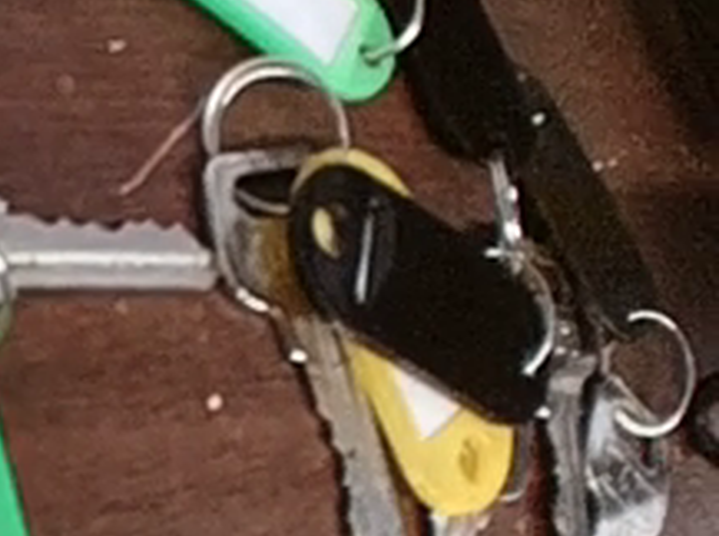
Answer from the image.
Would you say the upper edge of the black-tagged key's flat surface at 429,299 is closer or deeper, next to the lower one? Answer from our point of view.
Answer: Deeper.
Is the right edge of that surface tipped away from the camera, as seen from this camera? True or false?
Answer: True.
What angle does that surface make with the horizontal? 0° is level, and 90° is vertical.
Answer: 3°.
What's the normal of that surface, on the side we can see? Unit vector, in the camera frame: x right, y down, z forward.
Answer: (0.67, -0.26, -0.70)
